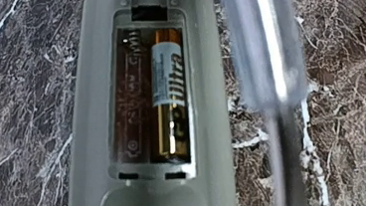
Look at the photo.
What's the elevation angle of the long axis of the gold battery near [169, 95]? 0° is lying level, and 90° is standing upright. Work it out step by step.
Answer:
Ends: upper [164, 29]; lower [174, 162]
Axis, lower to upper (right, down, forward): x=-0.08, y=-0.91, z=0.41
Up: x=-0.34, y=-0.39, z=-0.86
Result: 2°
